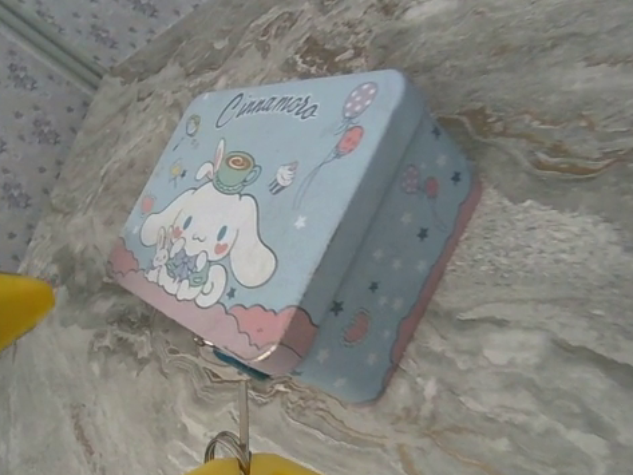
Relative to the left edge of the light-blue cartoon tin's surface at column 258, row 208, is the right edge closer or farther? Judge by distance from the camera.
closer
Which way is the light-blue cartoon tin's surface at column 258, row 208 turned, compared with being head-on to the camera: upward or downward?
up
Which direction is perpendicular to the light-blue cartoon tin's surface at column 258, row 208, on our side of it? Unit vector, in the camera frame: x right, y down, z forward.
(-0.61, -0.45, -0.65)
